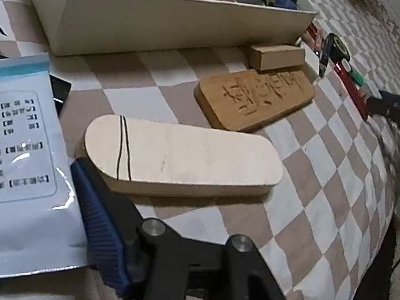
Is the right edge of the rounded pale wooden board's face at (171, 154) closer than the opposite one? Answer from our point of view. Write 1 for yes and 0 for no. 0
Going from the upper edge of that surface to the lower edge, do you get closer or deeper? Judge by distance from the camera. closer
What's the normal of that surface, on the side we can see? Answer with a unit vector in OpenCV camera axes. x=0.59, y=-0.46, z=-0.66
